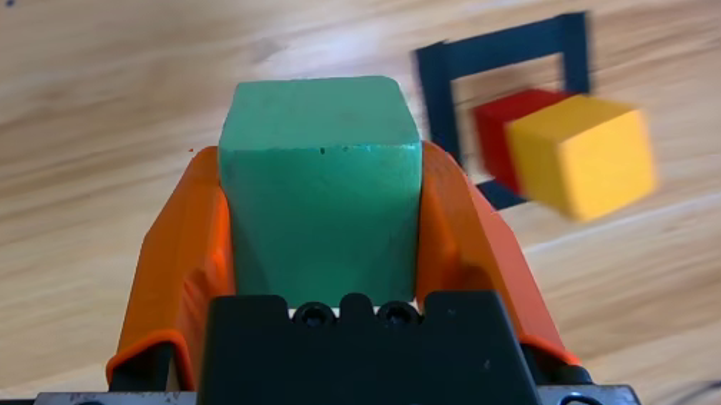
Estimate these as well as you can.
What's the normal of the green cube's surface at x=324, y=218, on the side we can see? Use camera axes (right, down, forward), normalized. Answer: [0.10, 0.47, -0.88]
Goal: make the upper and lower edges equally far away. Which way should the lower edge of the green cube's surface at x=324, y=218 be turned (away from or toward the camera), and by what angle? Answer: Turn it toward the camera by 30°.
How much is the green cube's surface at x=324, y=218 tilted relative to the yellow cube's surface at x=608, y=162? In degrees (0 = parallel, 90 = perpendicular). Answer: 13°.
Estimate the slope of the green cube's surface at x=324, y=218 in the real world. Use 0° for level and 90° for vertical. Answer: 13°.
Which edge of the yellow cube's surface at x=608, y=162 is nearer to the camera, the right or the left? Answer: The left edge.
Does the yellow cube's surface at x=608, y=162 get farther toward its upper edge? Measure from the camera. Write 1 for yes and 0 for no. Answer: 0
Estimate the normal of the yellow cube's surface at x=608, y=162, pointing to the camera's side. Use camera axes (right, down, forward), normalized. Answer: [0.28, 0.32, -0.90]
